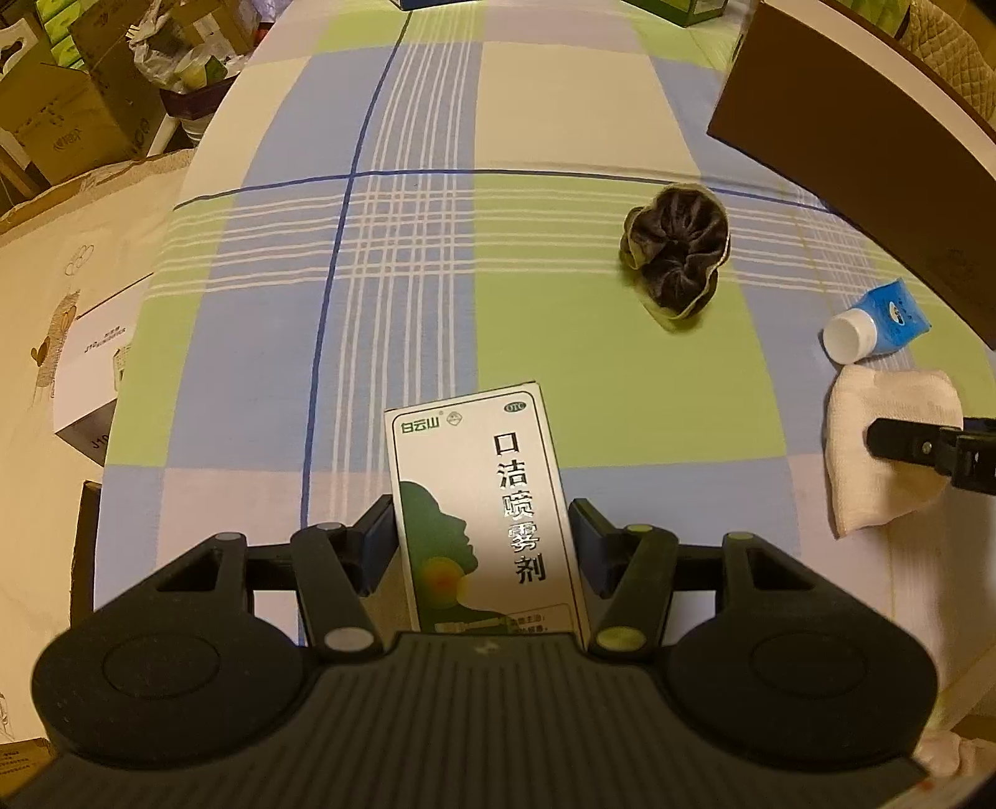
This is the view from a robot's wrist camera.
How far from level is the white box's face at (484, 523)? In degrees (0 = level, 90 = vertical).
5 degrees
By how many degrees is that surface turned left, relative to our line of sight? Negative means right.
3
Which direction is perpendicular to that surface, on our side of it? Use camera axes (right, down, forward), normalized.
[-0.03, -0.32, -0.95]
